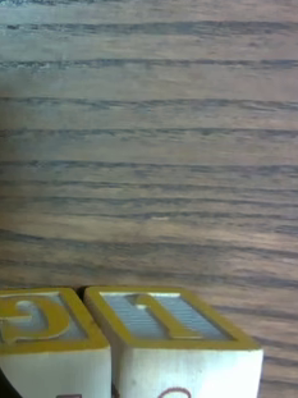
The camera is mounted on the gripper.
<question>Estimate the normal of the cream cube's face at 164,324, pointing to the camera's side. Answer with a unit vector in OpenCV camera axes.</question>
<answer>x=0.09, y=-0.97, z=-0.21</answer>
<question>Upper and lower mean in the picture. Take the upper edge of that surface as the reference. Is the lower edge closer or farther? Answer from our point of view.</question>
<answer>closer</answer>
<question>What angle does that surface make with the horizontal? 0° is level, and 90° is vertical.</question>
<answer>89°</answer>
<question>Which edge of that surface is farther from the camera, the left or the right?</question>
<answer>the right edge</answer>
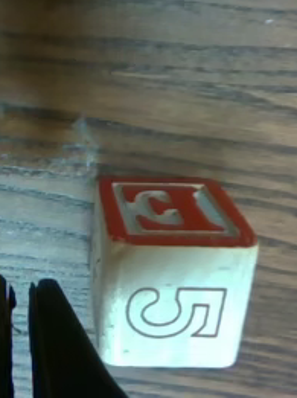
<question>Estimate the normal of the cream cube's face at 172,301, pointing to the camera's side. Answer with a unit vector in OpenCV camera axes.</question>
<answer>x=0.19, y=0.42, z=-0.89</answer>
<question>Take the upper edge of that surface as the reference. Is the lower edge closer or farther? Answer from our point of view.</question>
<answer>farther</answer>
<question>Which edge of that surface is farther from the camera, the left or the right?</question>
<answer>the right edge</answer>
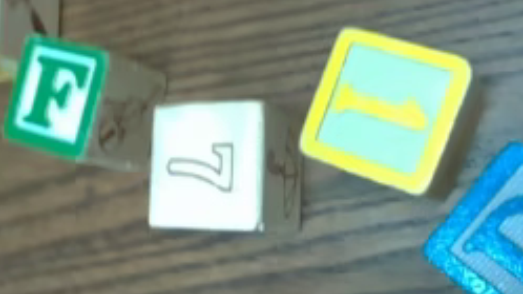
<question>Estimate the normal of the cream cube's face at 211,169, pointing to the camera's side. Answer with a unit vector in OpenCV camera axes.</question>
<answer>x=-0.37, y=-0.13, z=-0.92</answer>
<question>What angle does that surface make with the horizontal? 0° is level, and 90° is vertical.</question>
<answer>1°</answer>
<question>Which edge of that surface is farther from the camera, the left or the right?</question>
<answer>the left edge</answer>
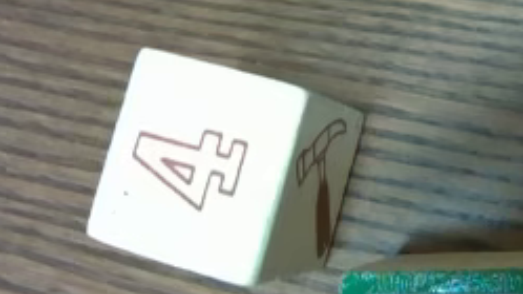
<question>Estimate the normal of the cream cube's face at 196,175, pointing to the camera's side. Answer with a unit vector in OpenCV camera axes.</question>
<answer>x=-0.44, y=-0.09, z=-0.90</answer>
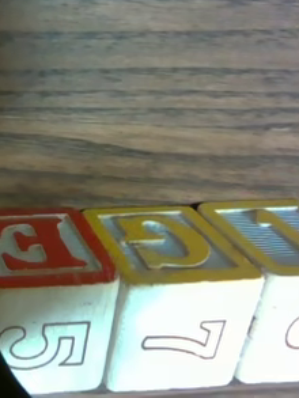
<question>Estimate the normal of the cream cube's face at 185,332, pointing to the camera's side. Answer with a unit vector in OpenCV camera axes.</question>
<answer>x=0.44, y=0.44, z=-0.78</answer>
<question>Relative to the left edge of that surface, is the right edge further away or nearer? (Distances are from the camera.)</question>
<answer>further away</answer>
